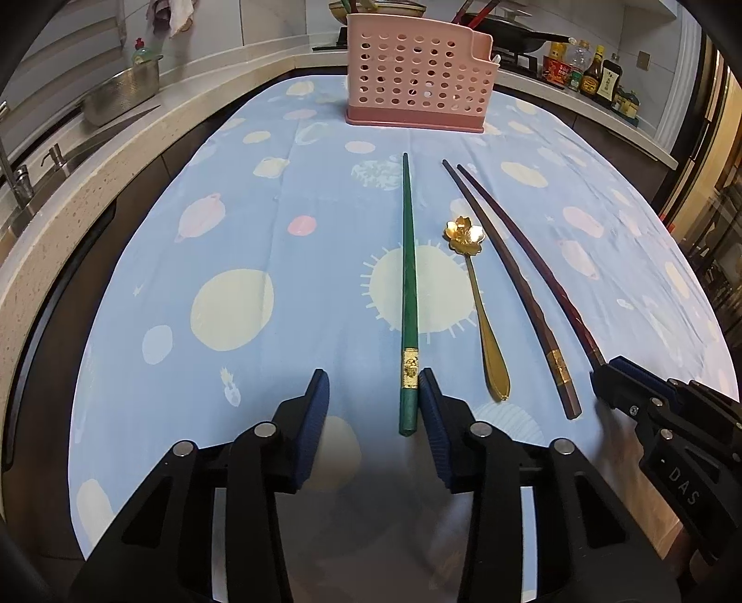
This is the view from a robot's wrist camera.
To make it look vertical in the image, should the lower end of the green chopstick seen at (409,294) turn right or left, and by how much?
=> turn it left by 1°
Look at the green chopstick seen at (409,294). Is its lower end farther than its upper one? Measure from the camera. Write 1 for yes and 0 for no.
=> 0
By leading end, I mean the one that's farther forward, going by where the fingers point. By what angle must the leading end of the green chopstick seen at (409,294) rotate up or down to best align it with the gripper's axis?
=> turn it down by 40°
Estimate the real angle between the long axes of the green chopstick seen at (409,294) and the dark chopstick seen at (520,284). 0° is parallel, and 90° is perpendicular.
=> 13°
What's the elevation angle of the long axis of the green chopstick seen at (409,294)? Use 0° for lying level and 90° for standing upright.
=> 1°
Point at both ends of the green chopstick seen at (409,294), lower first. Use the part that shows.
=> (407,436) and (404,152)
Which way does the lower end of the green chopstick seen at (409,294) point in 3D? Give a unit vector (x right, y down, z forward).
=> (-0.07, 0.82, -0.57)
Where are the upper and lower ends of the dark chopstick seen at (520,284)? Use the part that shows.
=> (443,160) and (575,418)
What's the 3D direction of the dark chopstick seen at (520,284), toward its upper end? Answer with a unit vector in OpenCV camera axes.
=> (-0.15, -0.82, 0.55)
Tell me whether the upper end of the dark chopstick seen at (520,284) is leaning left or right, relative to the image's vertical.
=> left
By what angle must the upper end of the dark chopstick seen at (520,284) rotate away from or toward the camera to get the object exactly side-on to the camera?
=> turn it toward the camera by 35°
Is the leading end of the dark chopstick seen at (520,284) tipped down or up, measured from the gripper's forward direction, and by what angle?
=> up by 40°
